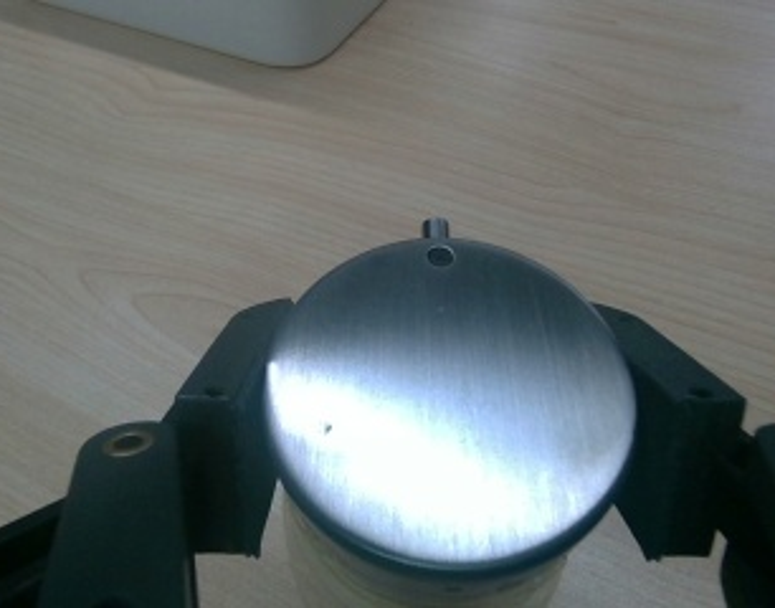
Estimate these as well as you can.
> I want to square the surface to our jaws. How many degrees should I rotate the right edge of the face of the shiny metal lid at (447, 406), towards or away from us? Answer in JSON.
{"turn": "away", "degrees": 3}
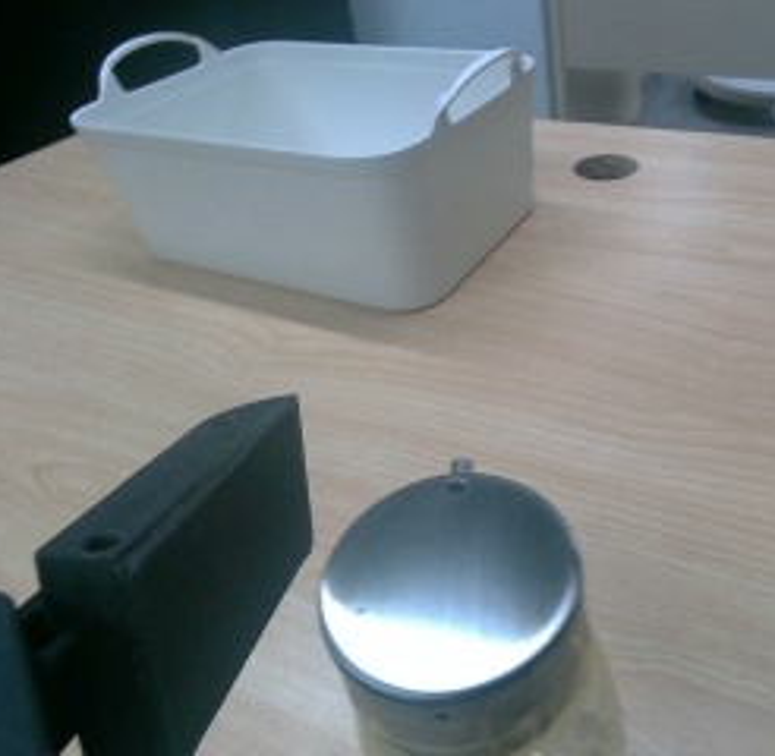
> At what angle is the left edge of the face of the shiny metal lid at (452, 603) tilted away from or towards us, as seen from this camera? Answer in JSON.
{"direction": "away", "degrees": 12}
